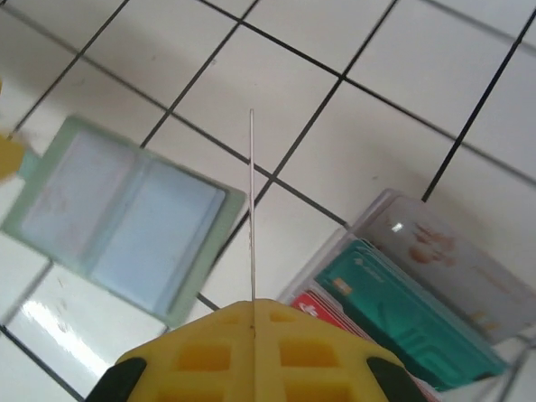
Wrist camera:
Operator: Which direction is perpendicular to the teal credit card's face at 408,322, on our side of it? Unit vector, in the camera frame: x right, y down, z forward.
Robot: [-0.46, 0.35, -0.81]
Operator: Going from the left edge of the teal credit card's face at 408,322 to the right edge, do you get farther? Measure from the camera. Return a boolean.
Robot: False
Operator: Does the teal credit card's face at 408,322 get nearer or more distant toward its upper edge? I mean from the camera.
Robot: Nearer.
